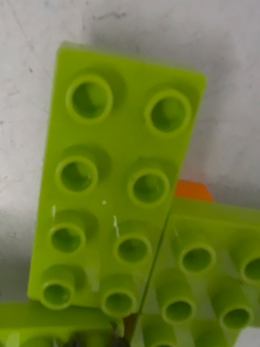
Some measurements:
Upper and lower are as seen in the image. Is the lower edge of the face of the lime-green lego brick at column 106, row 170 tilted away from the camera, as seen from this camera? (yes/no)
yes
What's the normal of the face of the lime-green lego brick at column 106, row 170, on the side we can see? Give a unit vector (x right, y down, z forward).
(0.14, 0.41, -0.90)
